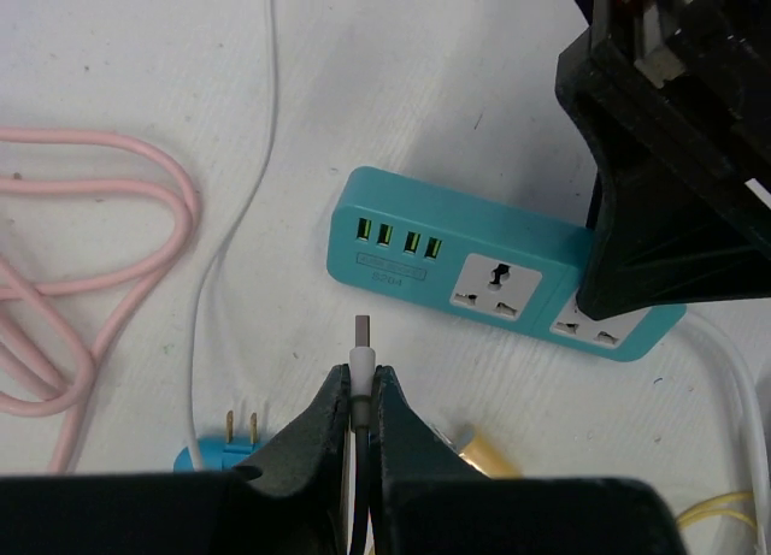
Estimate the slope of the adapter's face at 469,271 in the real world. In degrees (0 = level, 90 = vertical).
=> 47°
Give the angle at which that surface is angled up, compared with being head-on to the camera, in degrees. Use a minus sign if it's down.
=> -41
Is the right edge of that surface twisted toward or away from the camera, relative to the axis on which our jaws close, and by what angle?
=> 13° toward the camera
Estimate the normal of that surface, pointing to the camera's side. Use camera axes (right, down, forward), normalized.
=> [-0.23, 0.66, -0.71]
